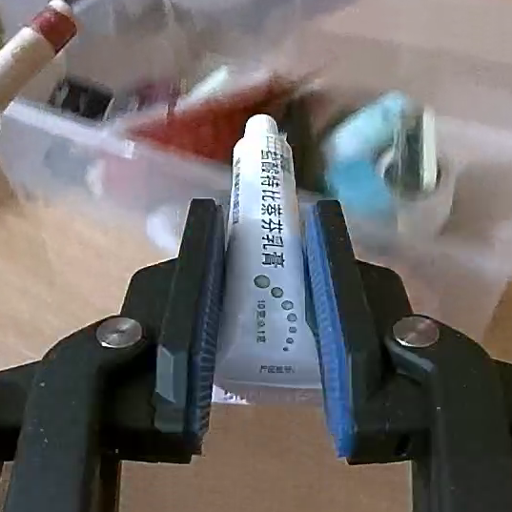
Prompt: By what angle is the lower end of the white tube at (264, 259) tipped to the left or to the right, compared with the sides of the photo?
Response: Right by 1 degree

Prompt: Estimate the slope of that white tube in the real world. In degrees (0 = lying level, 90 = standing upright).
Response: 4 degrees

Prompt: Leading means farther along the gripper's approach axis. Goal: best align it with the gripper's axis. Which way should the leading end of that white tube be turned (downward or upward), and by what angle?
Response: Turn it down by 15 degrees

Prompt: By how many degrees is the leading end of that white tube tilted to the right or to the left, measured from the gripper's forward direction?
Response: 0 degrees

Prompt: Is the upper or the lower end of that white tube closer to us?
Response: Lower

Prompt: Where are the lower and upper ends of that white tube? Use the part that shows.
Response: (267, 402) and (261, 115)

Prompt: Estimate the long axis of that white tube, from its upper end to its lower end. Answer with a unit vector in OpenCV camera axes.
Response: x=0.00, y=0.74, z=-0.67

